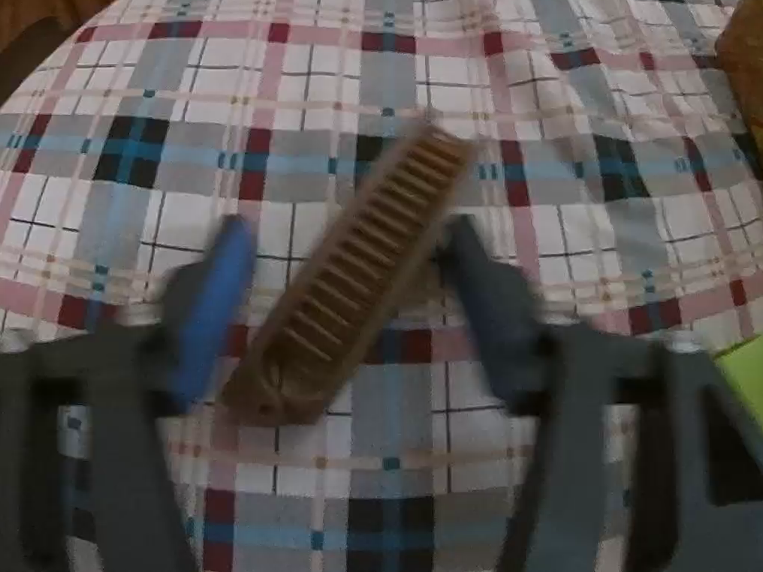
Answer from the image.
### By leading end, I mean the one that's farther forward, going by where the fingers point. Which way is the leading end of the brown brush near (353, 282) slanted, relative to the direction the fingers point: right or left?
right

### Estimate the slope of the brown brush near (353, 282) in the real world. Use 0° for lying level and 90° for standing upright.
4°

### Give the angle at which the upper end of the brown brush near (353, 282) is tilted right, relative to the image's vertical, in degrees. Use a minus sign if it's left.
33

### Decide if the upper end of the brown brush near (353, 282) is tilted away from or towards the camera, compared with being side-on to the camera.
away

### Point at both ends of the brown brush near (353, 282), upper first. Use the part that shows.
(446, 130) and (251, 426)

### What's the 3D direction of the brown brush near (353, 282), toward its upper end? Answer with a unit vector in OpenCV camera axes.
[0.49, -0.81, 0.32]

